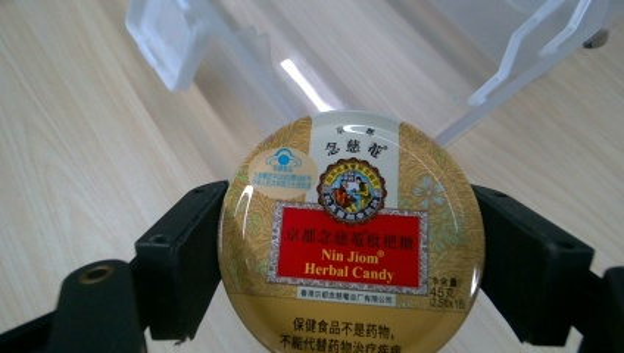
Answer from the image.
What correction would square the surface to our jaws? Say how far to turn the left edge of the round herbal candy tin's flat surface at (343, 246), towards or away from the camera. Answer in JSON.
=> {"turn": "towards", "degrees": 3}
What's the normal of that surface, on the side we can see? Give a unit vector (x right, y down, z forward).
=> [-0.05, -0.19, -0.98]
